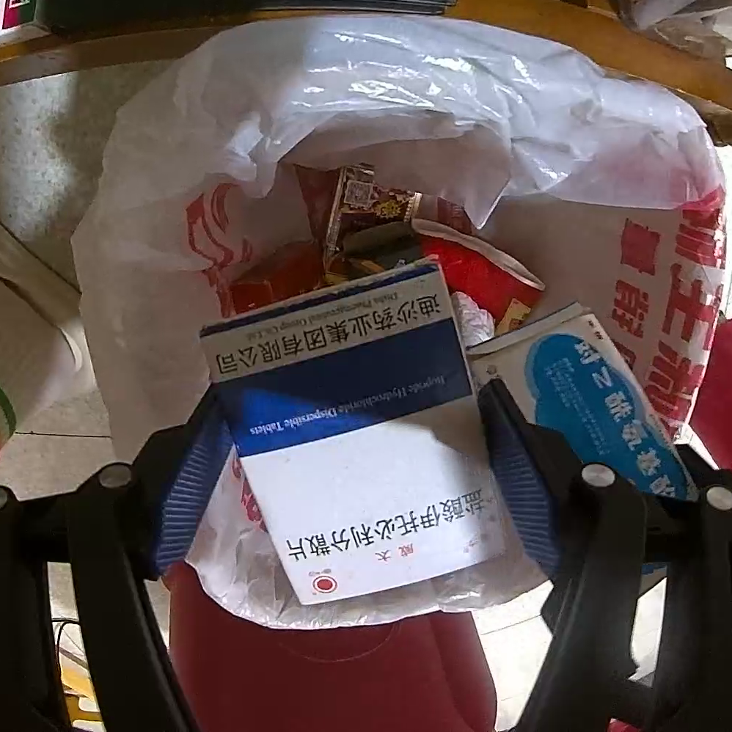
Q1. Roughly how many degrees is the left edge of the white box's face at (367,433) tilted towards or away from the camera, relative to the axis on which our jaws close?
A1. towards the camera by 1 degree

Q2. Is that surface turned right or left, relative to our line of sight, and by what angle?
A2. right by 3 degrees

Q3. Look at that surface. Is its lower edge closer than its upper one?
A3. no

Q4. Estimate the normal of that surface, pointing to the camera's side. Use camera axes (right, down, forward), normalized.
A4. x=0.05, y=0.16, z=-0.99

